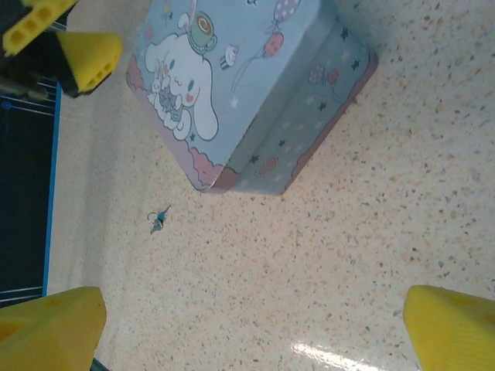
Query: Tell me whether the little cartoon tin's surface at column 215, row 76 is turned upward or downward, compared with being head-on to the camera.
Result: upward
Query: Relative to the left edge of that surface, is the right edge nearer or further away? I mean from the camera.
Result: nearer
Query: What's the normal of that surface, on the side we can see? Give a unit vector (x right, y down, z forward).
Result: x=-0.69, y=-0.07, z=-0.72
